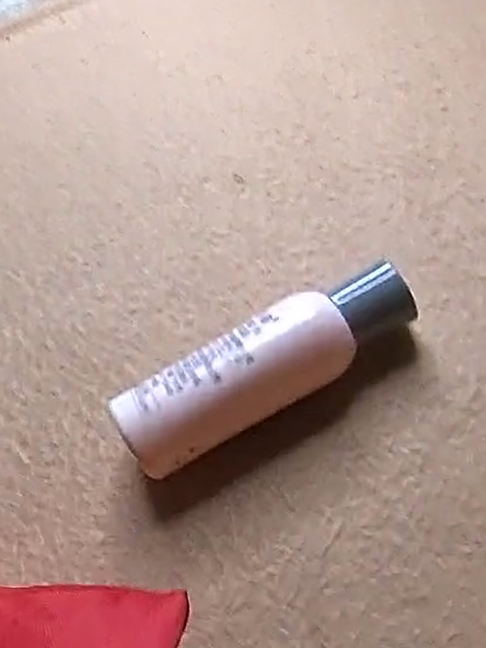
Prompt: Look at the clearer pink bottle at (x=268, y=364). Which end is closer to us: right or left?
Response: left

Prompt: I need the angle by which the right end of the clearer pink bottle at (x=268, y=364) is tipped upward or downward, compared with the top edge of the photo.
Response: up by 32°

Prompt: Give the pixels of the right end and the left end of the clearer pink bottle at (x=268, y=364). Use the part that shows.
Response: (x=406, y=281) and (x=128, y=452)

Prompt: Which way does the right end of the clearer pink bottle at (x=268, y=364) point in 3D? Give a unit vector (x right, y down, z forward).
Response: [0.83, -0.54, 0.15]

